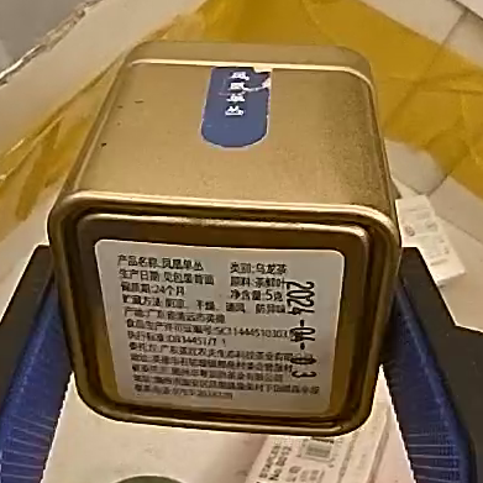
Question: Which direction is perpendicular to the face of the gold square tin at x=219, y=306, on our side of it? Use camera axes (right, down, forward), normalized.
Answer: [-0.06, 0.54, -0.84]

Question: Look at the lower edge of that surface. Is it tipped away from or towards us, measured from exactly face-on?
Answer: Away.

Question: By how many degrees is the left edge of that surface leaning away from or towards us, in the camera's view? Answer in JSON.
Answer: {"direction": "away", "degrees": 6}

